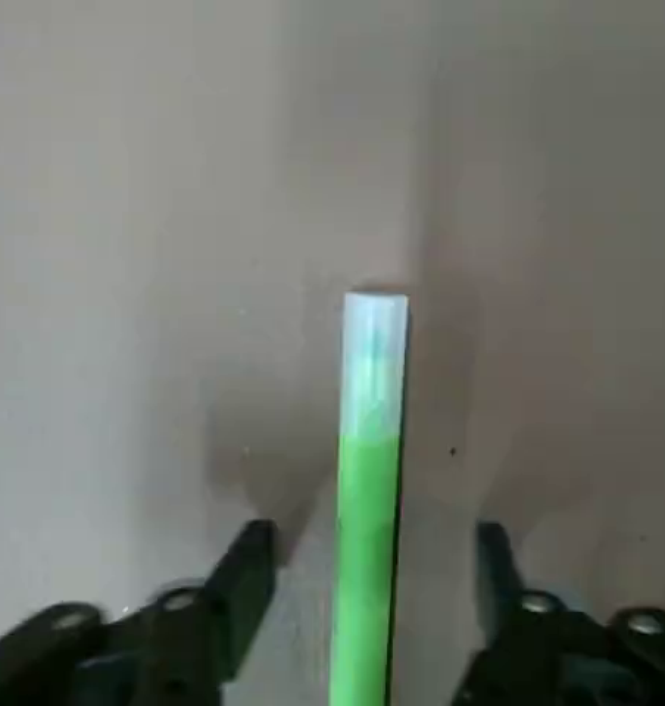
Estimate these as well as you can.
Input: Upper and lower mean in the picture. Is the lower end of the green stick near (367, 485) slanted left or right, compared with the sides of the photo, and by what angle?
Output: Left by 3°
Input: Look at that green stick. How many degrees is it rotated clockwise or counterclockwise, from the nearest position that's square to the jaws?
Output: Clockwise by 3°
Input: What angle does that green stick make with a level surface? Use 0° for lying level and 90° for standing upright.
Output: 1°
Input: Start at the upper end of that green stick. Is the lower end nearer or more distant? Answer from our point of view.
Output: More distant
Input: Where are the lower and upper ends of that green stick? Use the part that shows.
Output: (358, 705) and (376, 294)
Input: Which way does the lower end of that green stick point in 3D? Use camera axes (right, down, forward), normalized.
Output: (-0.03, 0.99, 0.15)
